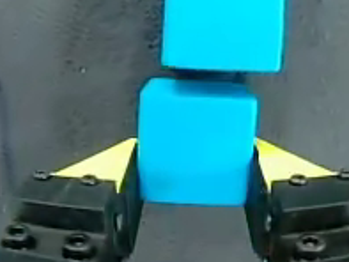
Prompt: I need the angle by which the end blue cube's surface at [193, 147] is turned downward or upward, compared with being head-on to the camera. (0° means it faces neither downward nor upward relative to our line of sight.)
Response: down by 19 degrees

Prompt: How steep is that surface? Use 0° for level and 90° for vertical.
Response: 3 degrees

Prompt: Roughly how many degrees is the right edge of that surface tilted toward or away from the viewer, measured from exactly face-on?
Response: toward by 2 degrees

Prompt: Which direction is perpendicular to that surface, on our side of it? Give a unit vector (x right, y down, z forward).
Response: x=-0.08, y=0.28, z=-0.96

